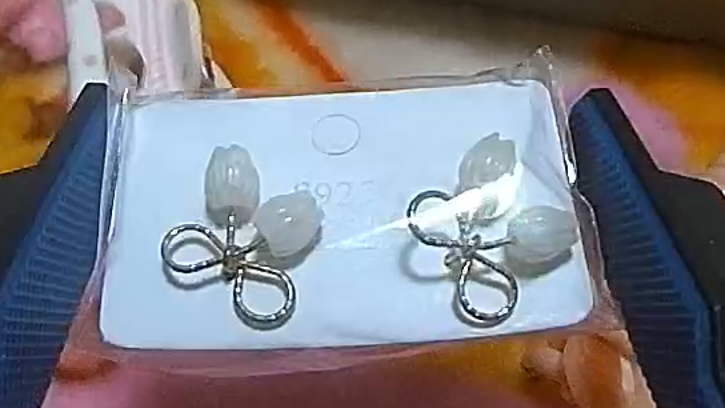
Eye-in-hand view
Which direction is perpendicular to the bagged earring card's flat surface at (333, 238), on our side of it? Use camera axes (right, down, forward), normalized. (-0.02, -0.40, -0.92)
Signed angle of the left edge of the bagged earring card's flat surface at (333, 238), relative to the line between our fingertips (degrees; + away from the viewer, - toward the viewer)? 2
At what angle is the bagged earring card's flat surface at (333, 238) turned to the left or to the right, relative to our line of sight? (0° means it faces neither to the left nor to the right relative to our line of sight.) 3° left
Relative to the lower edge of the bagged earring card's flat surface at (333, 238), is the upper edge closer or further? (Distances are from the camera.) further
